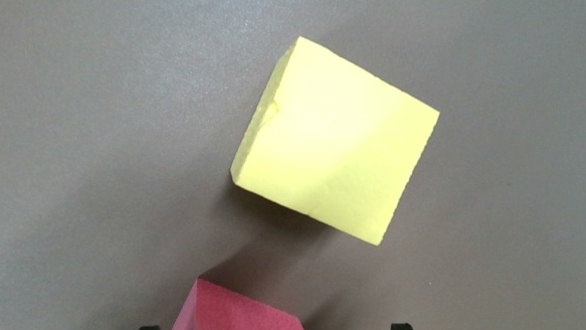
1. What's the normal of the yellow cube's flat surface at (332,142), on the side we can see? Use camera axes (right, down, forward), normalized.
x=0.16, y=0.11, z=-0.98
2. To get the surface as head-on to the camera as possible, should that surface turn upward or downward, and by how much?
Turn it up by 4°.
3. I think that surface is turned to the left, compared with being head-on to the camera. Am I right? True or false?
False.
